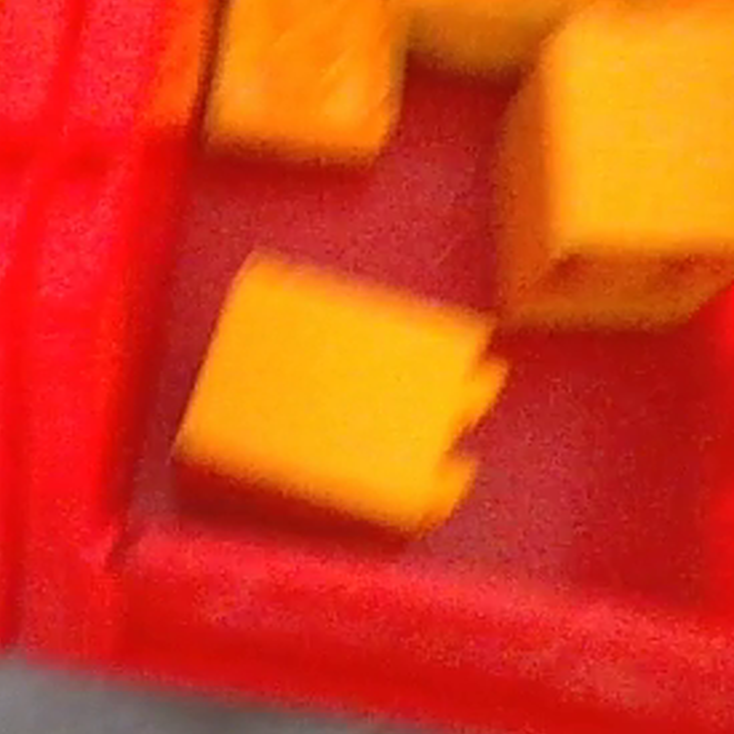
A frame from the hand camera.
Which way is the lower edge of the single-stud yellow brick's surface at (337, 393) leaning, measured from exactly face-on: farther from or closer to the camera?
closer

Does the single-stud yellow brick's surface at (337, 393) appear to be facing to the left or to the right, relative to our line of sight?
right

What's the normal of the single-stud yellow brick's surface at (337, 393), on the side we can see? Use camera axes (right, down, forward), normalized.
[0.23, -0.34, -0.91]

